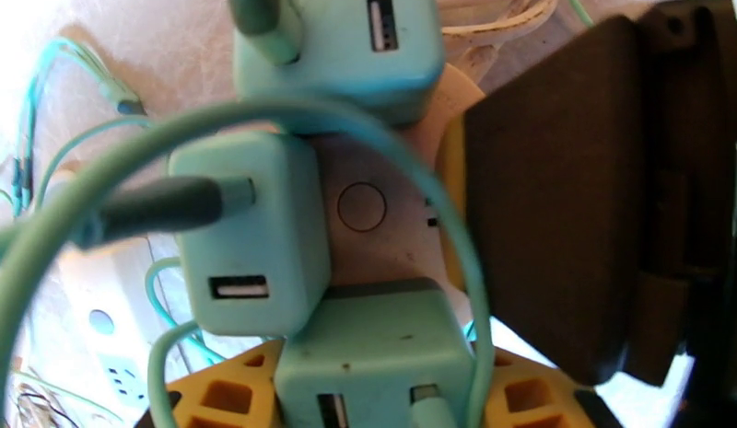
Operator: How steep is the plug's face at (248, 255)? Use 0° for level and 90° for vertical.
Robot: 12°
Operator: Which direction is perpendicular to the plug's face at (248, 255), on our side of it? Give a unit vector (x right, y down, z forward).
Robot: x=0.03, y=0.06, z=-1.00
